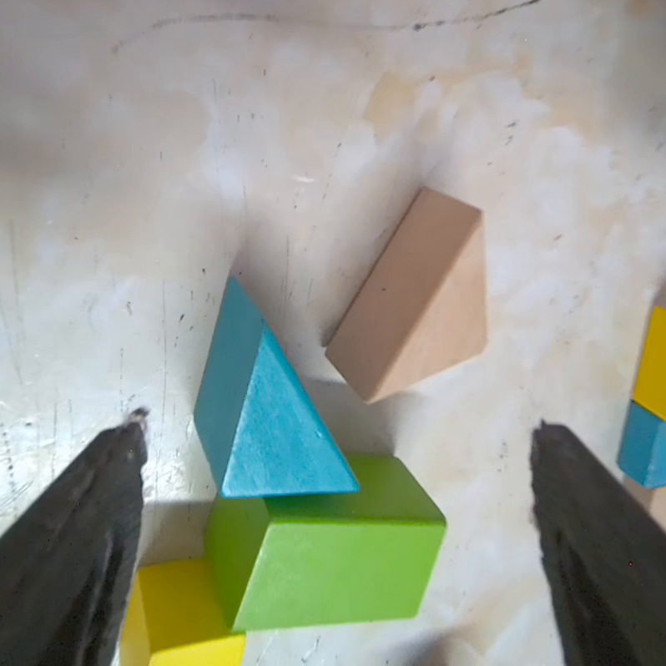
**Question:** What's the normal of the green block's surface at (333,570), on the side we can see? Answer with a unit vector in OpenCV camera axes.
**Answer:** (0.43, 0.44, -0.79)

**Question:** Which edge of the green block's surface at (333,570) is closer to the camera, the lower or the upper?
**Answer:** Upper

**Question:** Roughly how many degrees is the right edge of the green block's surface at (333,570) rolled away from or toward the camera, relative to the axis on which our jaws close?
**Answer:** Away by 25°

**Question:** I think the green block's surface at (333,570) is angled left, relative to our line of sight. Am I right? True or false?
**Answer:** False

